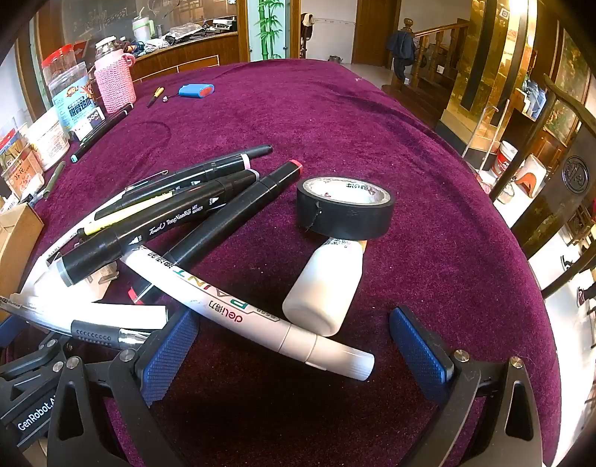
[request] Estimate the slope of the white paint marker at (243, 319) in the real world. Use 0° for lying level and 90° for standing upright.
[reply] 7 deg
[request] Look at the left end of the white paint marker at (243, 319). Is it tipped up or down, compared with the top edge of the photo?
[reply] Up
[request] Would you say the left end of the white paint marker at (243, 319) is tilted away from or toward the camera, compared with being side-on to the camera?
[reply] Away
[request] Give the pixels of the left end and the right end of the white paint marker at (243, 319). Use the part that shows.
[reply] (126, 249) and (371, 369)
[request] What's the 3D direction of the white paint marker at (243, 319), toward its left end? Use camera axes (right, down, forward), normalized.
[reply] [-0.92, -0.38, 0.11]
